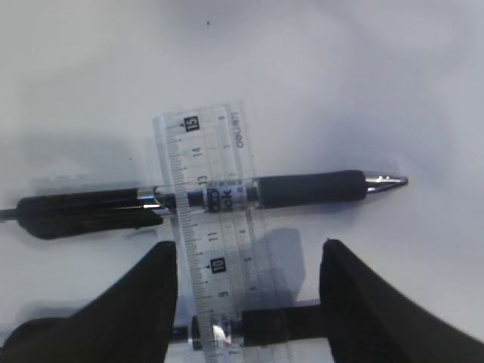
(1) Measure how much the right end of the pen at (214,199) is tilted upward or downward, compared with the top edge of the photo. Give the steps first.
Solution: Ends: right (407,178); left (0,223)
Result: 6° up.
